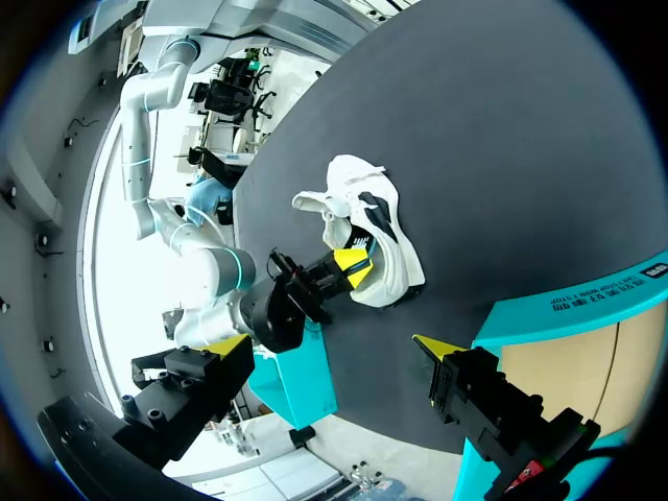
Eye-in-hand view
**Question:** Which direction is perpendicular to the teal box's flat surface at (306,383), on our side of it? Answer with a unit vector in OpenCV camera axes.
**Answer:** [0.64, -0.23, -0.73]

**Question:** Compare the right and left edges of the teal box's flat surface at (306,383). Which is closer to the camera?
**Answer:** The left edge

